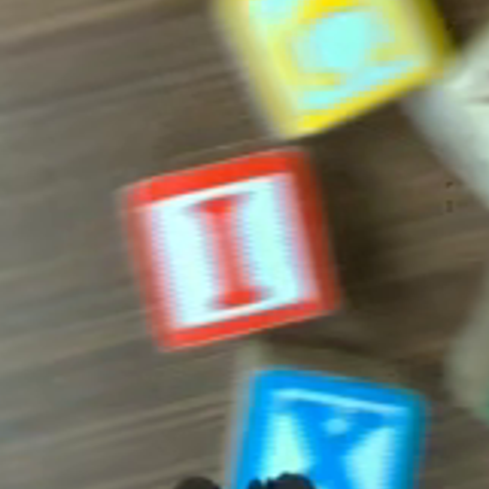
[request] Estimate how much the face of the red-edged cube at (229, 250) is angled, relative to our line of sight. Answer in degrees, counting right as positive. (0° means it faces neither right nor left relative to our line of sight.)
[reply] 1
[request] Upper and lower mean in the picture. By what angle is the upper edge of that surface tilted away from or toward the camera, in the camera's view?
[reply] Toward the camera by 6°.
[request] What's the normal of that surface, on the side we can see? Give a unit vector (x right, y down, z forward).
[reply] [0.03, 0.11, -0.99]
